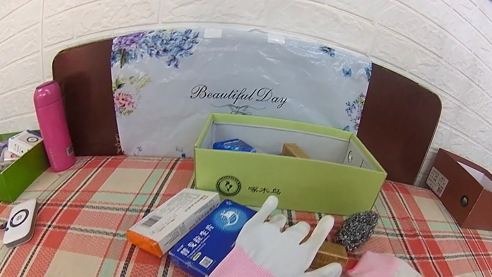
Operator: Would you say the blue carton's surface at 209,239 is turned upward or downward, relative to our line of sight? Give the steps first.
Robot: Normal (right, down, forward): [0.06, -0.91, -0.41]
Result: up
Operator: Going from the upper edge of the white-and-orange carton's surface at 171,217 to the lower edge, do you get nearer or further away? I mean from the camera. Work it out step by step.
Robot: Normal (right, down, forward): [-0.17, -0.95, -0.26]
Result: nearer
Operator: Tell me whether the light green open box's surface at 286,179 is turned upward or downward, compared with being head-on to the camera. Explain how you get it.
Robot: Normal (right, down, forward): [-0.02, 0.42, -0.91]
Result: down
